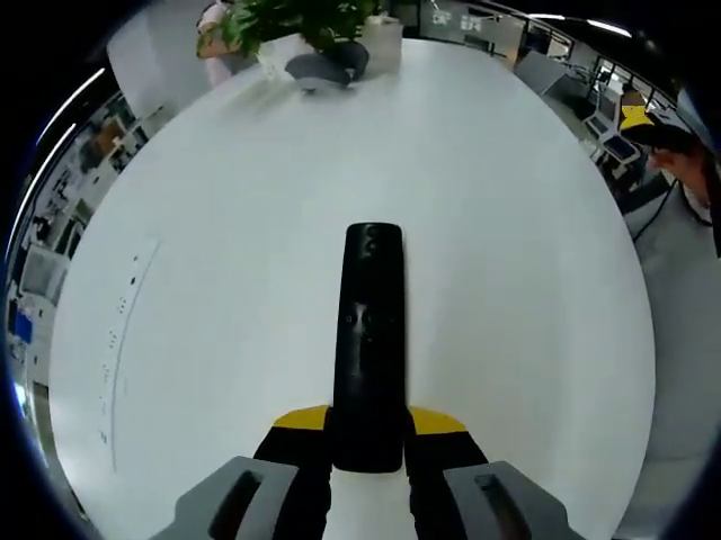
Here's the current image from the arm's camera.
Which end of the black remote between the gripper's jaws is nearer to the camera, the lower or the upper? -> The lower end
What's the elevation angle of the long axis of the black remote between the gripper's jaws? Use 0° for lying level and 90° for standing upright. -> 1°
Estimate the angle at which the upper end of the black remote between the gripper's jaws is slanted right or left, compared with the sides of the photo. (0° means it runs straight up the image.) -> 1° right
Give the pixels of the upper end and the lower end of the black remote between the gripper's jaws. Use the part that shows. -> column 373, row 223 and column 368, row 472
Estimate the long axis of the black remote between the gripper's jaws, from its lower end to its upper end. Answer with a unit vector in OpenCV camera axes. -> (0.04, -0.90, 0.43)
